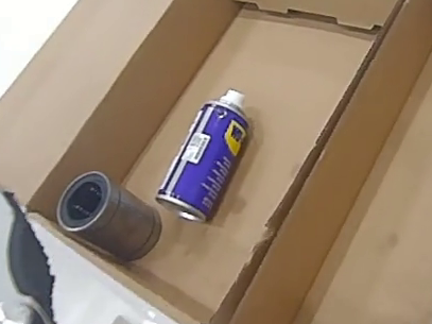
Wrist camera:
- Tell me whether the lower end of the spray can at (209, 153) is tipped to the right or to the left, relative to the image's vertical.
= to the left
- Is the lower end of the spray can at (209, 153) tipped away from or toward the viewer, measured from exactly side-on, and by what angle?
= toward the viewer by 17°
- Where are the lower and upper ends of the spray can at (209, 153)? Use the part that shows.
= (180, 215) and (238, 91)
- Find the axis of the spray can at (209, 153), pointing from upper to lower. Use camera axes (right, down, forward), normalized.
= (-0.40, 0.87, -0.28)
